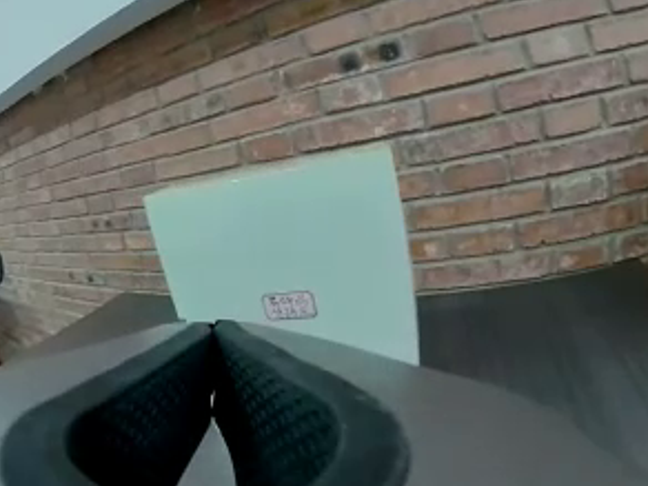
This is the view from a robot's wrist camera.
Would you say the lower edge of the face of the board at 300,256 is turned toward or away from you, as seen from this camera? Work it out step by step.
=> Normal (right, down, forward): (-0.12, 0.37, -0.92)
Result: away
